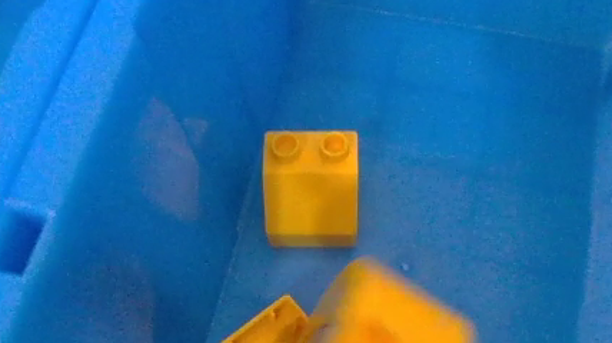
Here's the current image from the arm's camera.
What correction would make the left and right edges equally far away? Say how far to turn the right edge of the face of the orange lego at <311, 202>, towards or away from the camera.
turn it 2° towards the camera
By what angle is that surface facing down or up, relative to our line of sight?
21° down
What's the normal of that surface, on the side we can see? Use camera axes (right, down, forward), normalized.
(0.02, 0.31, -0.95)
